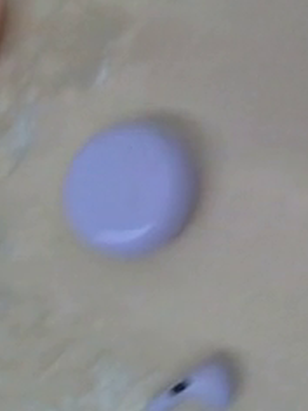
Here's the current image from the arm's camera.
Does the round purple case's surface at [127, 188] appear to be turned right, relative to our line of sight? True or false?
False
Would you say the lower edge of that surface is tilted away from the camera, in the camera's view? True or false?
False
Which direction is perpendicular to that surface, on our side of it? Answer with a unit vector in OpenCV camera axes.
x=-0.36, y=-0.19, z=-0.91
